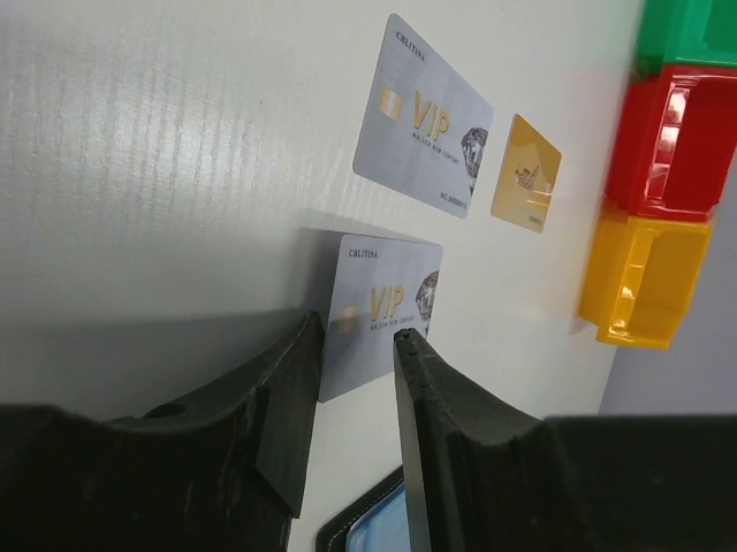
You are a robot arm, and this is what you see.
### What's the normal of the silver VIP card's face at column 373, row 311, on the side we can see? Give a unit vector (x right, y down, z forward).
[0.79, 0.25, -0.56]

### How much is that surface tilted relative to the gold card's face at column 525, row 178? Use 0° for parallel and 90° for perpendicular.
3°

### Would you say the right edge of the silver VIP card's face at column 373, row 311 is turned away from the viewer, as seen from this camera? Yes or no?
Yes

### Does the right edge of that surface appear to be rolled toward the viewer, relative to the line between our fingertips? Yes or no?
No

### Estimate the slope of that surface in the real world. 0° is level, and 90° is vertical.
4°

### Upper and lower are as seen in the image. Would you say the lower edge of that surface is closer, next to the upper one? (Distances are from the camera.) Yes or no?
No

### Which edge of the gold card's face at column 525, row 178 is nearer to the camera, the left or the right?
The left edge

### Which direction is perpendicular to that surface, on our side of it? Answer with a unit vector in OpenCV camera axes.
[0.76, 0.23, -0.61]

